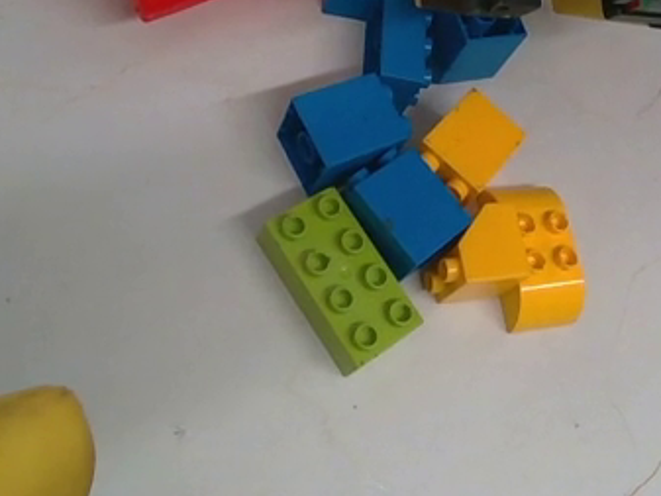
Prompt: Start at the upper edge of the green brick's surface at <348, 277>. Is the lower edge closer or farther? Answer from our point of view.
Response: Closer

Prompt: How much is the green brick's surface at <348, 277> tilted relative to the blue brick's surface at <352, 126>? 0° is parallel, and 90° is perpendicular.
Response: 4°

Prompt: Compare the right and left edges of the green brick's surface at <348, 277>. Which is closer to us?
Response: Left

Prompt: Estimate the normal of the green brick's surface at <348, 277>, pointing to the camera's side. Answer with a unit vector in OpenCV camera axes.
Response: x=0.19, y=-0.27, z=-0.94

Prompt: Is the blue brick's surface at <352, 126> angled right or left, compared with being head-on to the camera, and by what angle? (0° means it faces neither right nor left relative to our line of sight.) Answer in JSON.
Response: {"direction": "right", "degrees": 17}

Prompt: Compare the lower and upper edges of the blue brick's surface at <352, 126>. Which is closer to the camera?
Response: Lower

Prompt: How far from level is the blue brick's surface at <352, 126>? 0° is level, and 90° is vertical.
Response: 2°

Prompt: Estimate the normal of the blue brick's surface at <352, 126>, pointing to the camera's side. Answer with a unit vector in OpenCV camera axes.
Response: x=0.22, y=-0.33, z=-0.92

